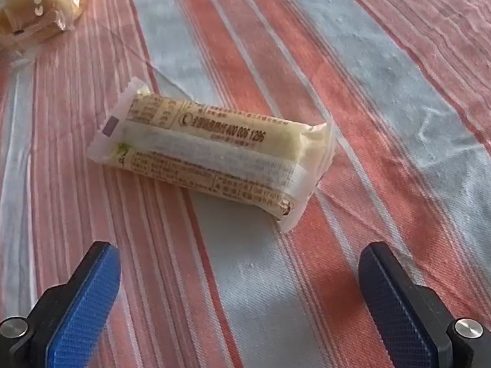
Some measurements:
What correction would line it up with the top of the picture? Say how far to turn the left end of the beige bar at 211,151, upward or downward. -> turn it down by 16°
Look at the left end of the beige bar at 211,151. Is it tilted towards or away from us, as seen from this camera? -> away
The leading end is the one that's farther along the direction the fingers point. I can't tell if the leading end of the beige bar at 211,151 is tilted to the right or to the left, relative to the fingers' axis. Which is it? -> left
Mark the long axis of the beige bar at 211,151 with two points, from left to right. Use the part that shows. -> 94,117 and 328,184
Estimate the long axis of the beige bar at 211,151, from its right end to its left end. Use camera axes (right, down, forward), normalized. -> (-0.85, -0.27, 0.46)
